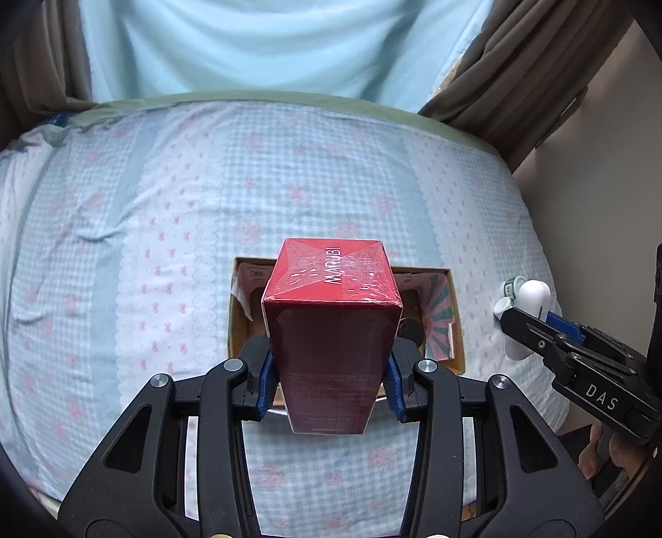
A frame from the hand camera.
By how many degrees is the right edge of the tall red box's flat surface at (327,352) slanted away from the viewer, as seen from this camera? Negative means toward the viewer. 2
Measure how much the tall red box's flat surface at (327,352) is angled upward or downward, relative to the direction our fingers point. 11 degrees downward
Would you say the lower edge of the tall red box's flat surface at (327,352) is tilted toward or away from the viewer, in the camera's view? away from the viewer
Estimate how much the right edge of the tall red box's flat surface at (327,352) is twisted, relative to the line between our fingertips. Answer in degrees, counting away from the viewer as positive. 1
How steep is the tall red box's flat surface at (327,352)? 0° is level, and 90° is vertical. 50 degrees
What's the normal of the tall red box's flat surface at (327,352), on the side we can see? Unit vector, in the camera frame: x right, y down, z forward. (0.03, 0.50, -0.87)
